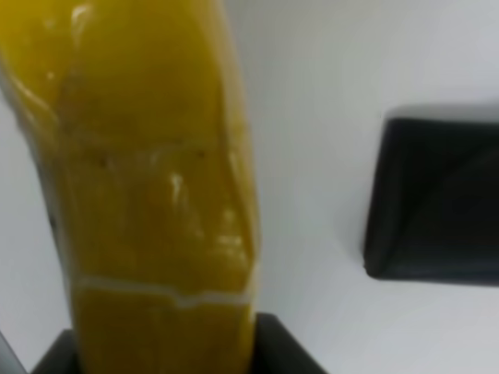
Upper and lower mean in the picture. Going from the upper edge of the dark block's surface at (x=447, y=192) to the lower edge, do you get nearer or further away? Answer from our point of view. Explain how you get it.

Normal (right, down, forward): x=-0.17, y=-0.26, z=-0.95
Result: Nearer.

